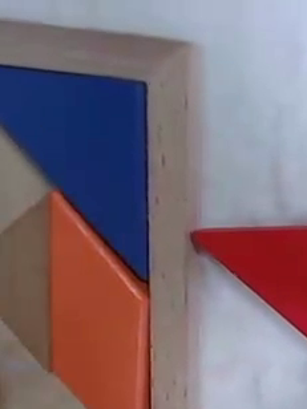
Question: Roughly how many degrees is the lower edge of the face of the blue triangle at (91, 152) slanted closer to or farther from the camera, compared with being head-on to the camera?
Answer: Farther by 2 degrees

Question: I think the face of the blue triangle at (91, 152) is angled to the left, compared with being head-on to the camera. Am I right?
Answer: Yep

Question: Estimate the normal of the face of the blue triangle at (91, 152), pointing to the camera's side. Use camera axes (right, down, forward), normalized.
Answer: (-0.41, 0.10, -0.90)

